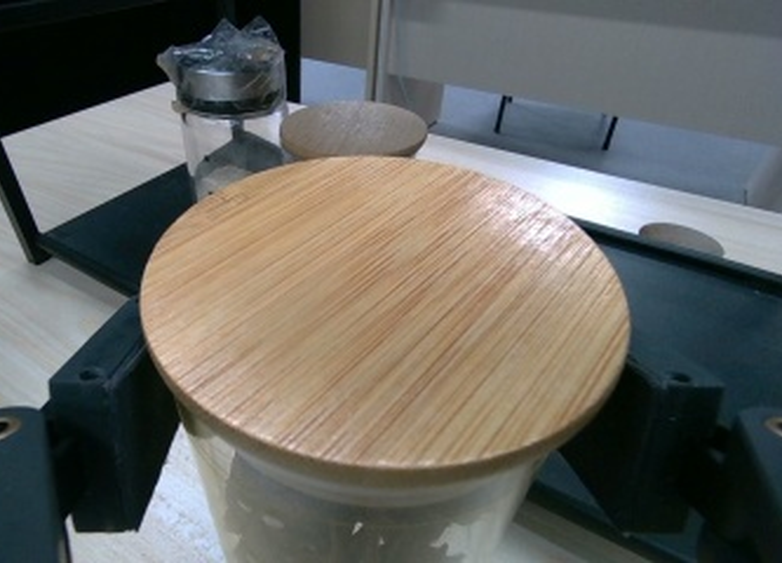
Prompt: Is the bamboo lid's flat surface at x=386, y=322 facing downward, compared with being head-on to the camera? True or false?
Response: False

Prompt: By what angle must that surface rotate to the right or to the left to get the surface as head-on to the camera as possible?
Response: Turn it 8 degrees to the left

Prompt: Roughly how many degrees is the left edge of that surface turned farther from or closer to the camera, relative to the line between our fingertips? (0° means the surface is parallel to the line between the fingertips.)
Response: 0 degrees

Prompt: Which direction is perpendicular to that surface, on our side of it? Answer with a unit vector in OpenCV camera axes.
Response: (0.10, -0.75, -0.65)

